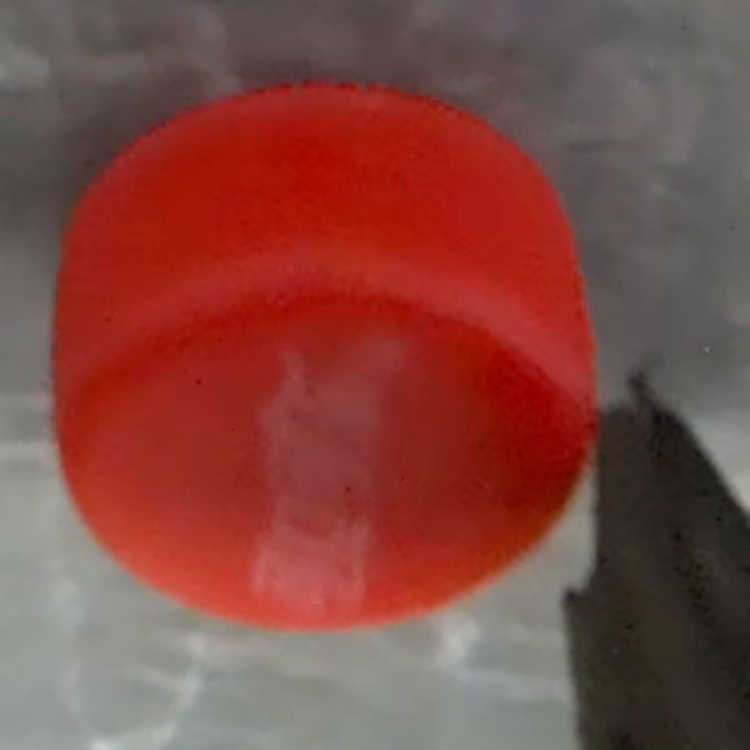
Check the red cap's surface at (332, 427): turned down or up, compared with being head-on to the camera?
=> Down.
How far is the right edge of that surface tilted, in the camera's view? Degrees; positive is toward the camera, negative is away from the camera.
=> -7
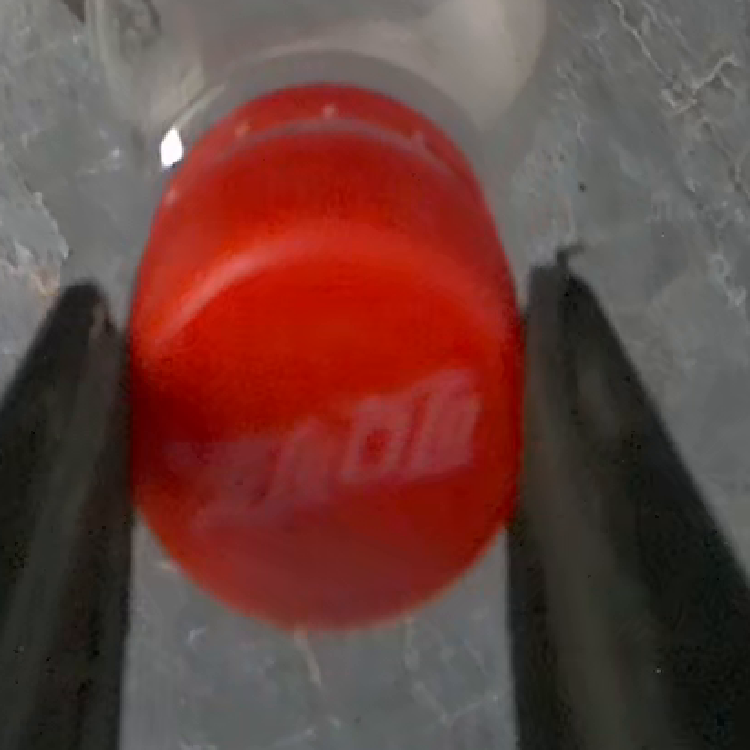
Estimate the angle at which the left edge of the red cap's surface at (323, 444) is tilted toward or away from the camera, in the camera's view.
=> 0°.
